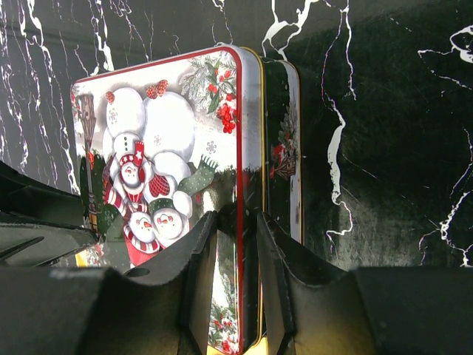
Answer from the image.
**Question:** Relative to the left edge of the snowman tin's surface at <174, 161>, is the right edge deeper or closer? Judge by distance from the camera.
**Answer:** Closer.

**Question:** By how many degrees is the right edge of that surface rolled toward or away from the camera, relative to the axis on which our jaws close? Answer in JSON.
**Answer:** {"direction": "toward", "degrees": 36}

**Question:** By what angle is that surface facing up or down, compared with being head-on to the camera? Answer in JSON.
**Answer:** {"direction": "down", "degrees": 8}

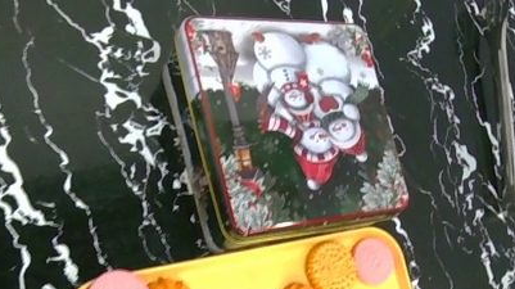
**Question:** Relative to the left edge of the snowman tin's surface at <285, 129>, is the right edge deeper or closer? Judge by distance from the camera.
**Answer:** Deeper.

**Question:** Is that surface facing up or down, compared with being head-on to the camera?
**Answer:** Up.

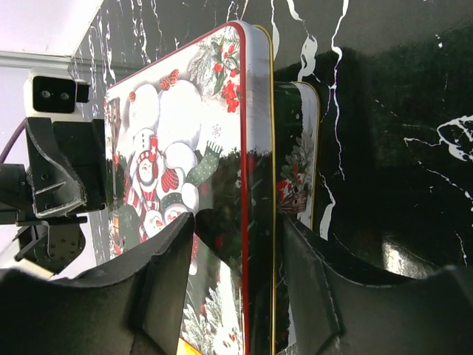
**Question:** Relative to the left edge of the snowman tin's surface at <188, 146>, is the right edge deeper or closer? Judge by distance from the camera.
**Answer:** Closer.

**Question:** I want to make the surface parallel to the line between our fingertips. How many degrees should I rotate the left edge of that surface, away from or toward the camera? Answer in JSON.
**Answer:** {"turn": "toward", "degrees": 47}

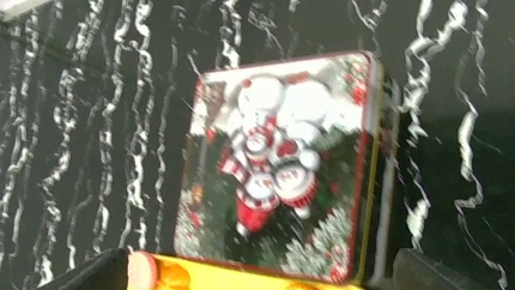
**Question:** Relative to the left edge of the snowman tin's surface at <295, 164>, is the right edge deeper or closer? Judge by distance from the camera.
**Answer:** Closer.

